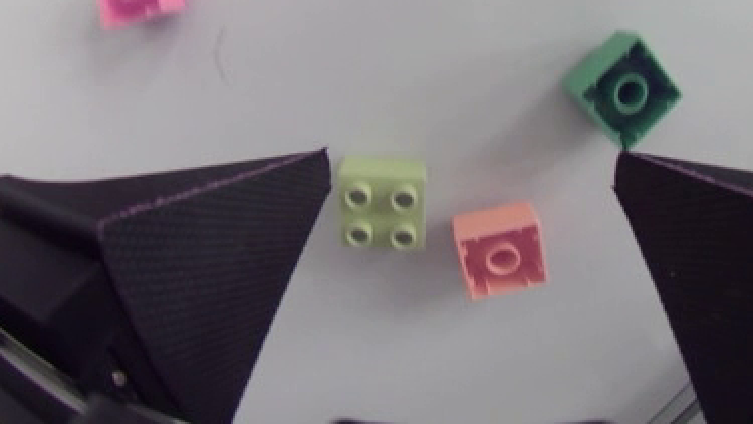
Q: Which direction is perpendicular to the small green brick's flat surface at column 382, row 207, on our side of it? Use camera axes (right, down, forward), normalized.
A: (-0.10, 0.40, -0.91)
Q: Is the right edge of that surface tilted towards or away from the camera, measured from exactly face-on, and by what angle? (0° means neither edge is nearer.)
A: 5° towards the camera
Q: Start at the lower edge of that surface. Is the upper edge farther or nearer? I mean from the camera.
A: Nearer
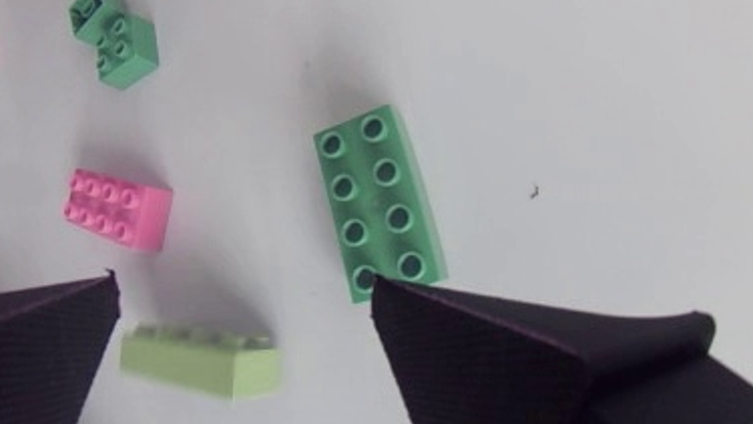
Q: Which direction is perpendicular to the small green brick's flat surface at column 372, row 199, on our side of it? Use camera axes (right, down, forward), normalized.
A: (-0.31, -0.10, -0.95)
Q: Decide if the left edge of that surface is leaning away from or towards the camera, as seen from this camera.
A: Away from the camera
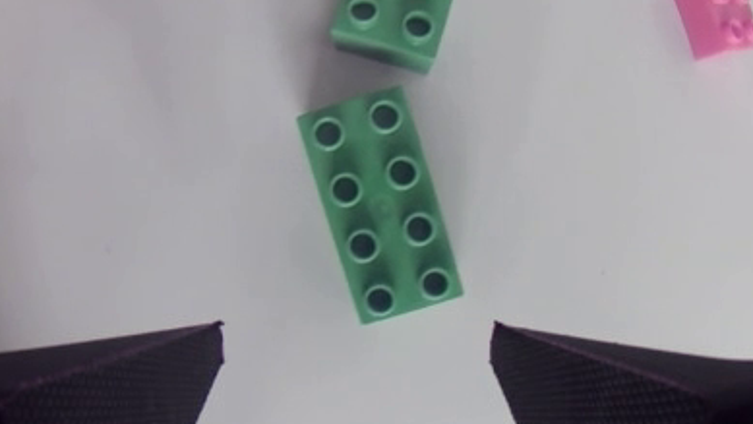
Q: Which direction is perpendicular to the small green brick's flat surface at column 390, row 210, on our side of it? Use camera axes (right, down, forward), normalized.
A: (0.01, 0.06, -1.00)
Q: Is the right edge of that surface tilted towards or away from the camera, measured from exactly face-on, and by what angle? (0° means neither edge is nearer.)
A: 2° away from the camera
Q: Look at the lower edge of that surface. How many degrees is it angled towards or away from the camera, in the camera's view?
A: 3° away from the camera
